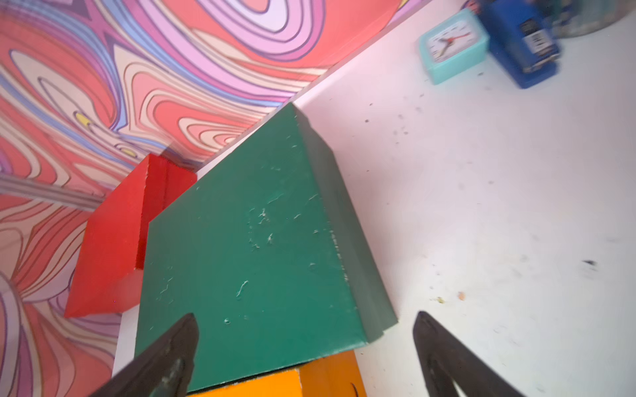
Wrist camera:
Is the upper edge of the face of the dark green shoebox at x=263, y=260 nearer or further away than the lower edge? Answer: Further away.
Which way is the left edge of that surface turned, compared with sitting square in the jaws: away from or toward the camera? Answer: Away.
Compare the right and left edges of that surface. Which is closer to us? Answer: Right.
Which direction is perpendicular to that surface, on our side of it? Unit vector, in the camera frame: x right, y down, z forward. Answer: x=-0.50, y=-0.33, z=-0.80
